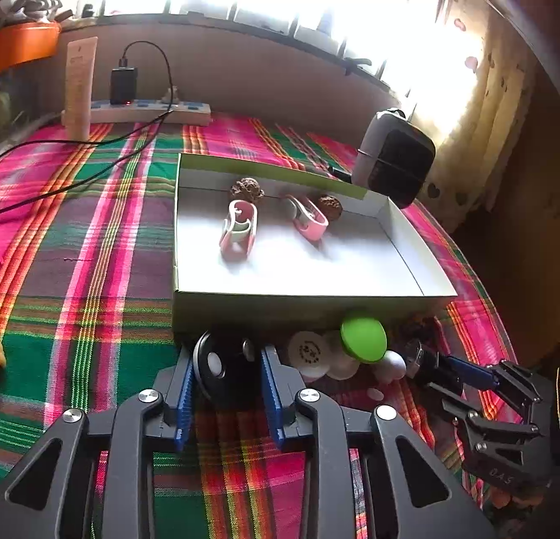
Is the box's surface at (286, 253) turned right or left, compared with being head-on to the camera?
Right
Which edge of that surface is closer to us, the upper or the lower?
The lower edge
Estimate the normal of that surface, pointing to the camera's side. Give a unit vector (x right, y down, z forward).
[0.36, -0.64, -0.68]
